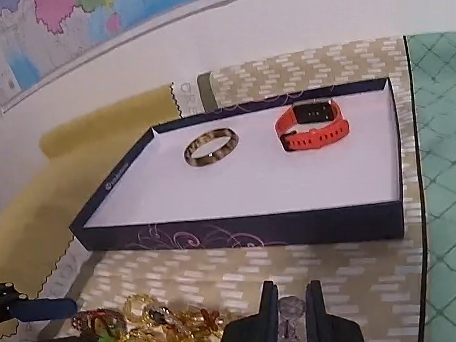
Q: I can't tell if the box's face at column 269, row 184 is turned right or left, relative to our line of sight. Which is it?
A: left
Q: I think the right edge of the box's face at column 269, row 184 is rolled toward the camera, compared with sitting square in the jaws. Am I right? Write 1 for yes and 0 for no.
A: 1
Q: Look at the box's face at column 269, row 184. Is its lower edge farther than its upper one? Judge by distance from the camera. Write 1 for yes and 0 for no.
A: 0
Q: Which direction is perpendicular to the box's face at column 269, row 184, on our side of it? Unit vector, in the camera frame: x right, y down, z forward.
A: (-0.39, -0.77, -0.51)
